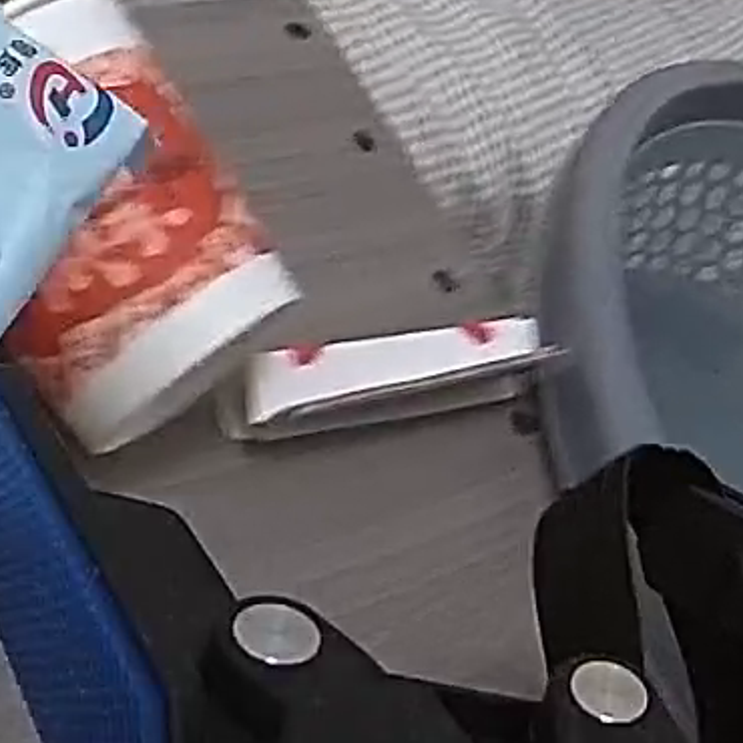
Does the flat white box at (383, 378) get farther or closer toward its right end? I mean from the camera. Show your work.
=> Ends: right (540, 342); left (223, 408)
Axis, left to right (right, down, forward): (0.81, -0.13, 0.57)
Result: Farther.
